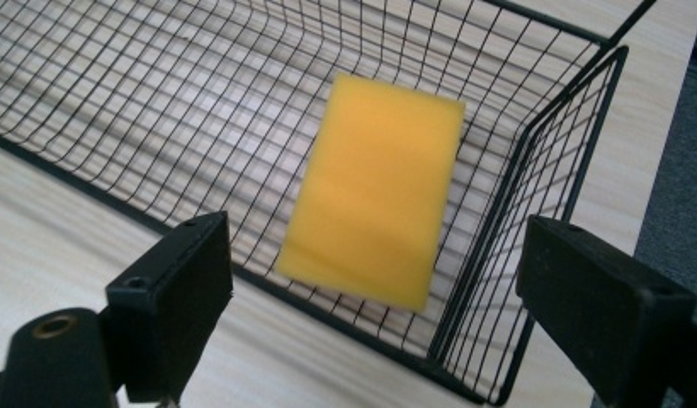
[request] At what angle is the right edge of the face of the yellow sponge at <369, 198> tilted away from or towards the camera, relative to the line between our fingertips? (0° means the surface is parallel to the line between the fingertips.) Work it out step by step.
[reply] Normal (right, down, forward): x=-0.01, y=-0.28, z=-0.96
Line between the fingertips: x=1.00, y=0.01, z=0.04
Result: Towards by 2 degrees
